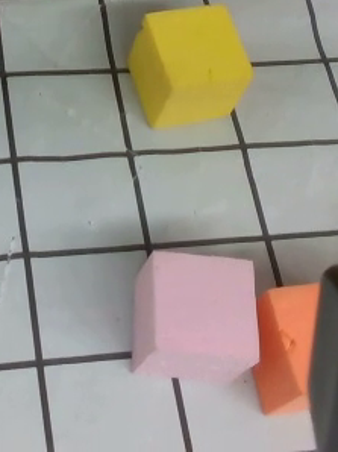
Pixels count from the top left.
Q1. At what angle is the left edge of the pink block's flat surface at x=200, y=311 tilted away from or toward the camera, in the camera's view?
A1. Toward by 18 deg

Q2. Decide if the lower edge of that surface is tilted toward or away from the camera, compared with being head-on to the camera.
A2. Toward

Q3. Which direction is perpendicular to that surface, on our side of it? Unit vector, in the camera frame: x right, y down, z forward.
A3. x=0.27, y=-0.37, z=-0.89

